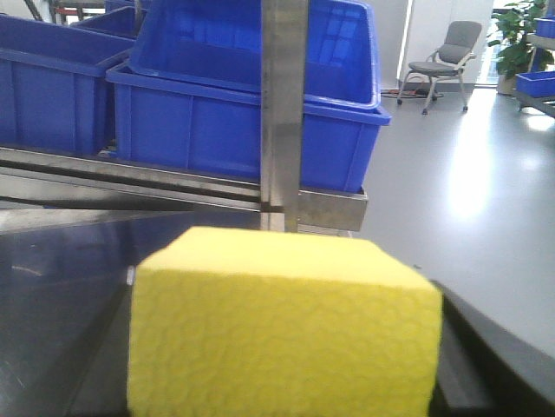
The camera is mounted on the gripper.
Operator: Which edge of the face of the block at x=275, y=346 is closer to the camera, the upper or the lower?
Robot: Upper
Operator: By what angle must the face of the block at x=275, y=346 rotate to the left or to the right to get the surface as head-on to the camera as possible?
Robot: Turn it 2 deg left
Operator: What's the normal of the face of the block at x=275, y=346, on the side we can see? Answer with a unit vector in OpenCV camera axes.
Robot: (0.04, 0.21, -0.98)
